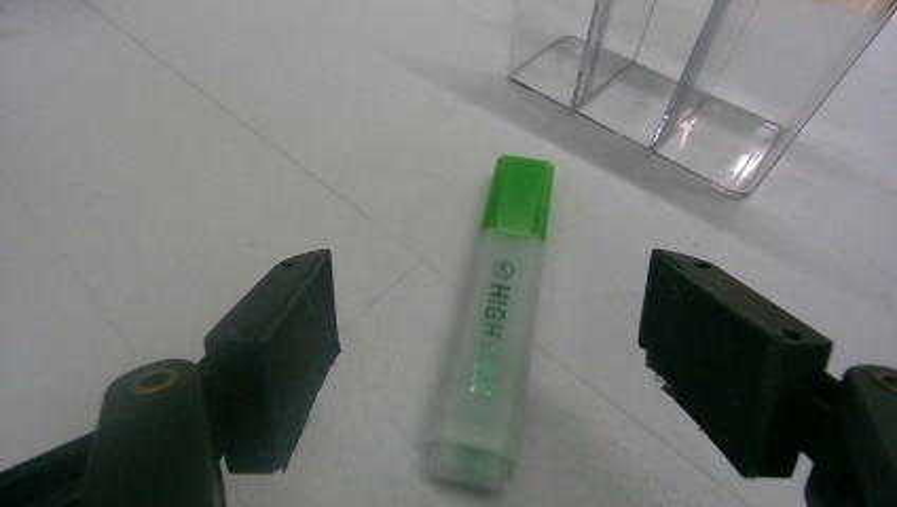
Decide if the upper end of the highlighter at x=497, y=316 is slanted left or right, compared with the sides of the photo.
right
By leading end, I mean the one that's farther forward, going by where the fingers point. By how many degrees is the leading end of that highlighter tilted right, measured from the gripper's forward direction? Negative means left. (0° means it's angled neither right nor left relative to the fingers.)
18
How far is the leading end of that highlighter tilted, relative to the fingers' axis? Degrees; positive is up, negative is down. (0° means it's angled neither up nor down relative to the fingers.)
37
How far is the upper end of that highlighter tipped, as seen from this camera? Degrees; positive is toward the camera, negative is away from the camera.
-32
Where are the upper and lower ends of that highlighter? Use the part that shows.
x=532, y=158 and x=460, y=487
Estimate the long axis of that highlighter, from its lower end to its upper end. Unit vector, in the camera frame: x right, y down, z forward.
x=0.25, y=-0.79, z=0.56
